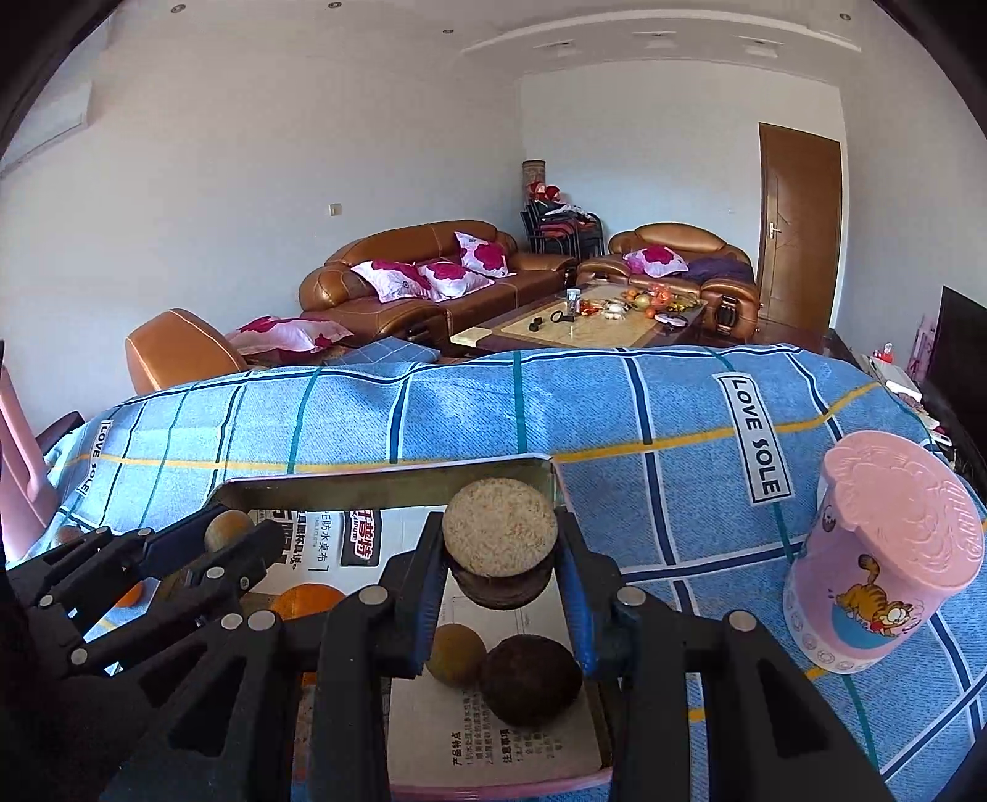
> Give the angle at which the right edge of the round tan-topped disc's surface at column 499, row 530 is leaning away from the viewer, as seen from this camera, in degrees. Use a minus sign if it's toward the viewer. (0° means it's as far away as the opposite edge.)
-4
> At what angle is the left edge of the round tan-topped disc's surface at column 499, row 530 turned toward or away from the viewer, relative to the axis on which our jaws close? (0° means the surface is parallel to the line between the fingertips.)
Away by 4°
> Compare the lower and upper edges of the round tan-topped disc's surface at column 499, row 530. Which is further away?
Upper
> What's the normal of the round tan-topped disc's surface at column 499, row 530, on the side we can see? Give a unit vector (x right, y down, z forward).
[-0.08, -0.71, -0.70]
